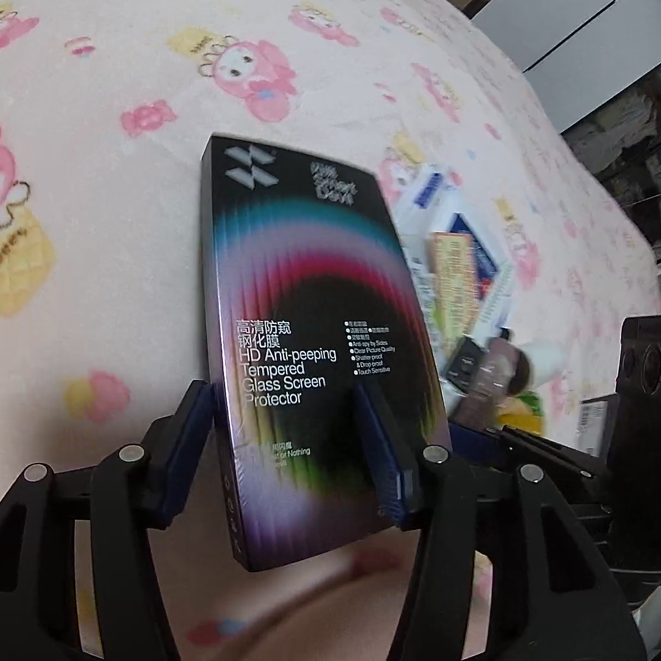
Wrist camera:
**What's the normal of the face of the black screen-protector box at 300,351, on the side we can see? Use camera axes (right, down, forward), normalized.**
[0.51, -0.30, -0.81]

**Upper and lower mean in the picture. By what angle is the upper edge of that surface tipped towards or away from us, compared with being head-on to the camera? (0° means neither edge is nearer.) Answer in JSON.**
{"direction": "away", "degrees": 16}

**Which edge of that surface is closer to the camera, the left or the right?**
The left edge.

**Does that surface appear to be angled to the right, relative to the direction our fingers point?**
Yes.

